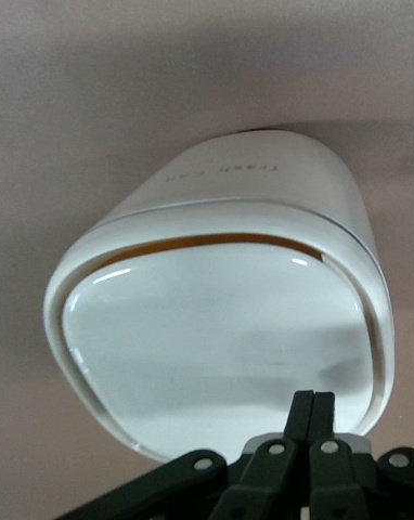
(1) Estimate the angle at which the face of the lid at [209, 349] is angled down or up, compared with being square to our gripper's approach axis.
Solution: Down by 23°.
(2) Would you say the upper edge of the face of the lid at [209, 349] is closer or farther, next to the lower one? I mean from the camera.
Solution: Closer.
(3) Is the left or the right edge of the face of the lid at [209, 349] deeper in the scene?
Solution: Left.
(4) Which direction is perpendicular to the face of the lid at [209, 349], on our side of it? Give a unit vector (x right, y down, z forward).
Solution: [-0.24, 0.51, -0.83]
